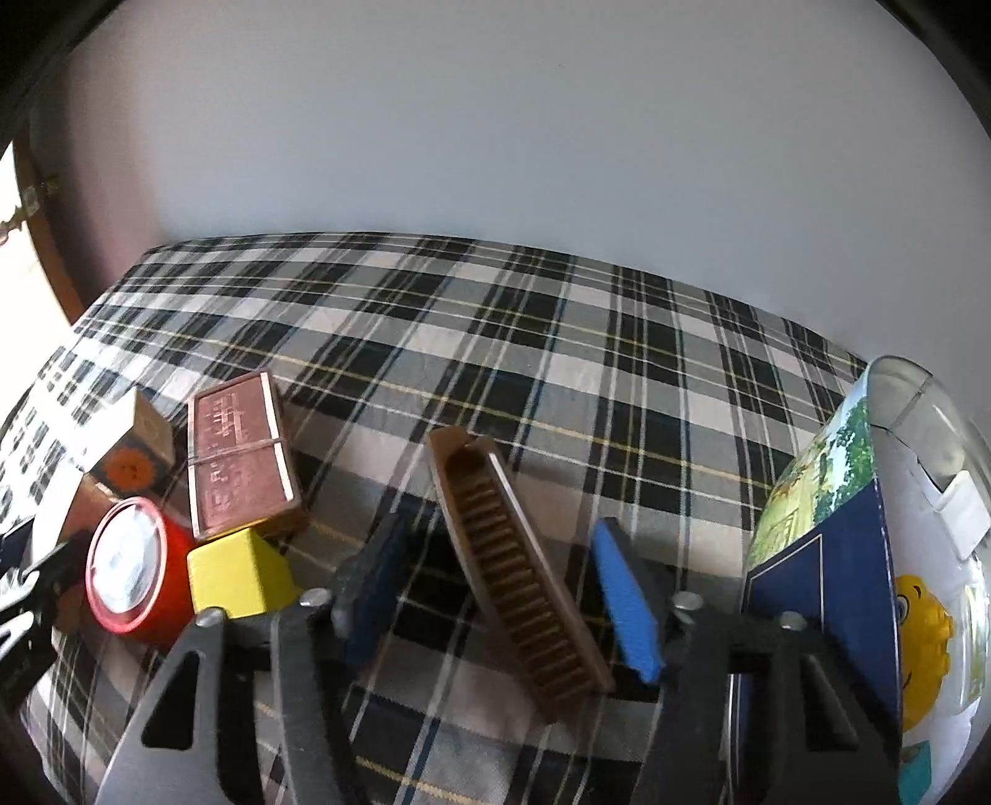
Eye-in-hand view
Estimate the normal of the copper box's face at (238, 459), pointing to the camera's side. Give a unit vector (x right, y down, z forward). x=0.14, y=-0.67, z=-0.73
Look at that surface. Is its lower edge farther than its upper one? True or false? False
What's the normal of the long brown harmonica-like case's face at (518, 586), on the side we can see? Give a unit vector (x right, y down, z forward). x=0.06, y=-0.67, z=-0.74
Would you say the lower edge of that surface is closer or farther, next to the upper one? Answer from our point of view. Closer
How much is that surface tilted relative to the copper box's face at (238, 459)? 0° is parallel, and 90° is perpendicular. 4°
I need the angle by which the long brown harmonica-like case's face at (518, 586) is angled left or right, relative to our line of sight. 7° right
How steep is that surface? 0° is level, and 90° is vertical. 2°
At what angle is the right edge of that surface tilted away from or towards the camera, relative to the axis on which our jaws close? 4° away
